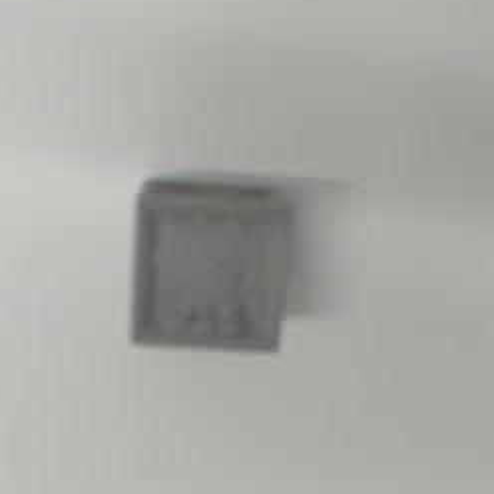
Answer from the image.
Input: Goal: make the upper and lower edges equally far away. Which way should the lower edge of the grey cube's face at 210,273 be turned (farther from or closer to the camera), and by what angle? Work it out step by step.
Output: Normal (right, down, forward): [0.04, 0.10, -0.99]
Result: Turn it 7 deg closer to the camera.
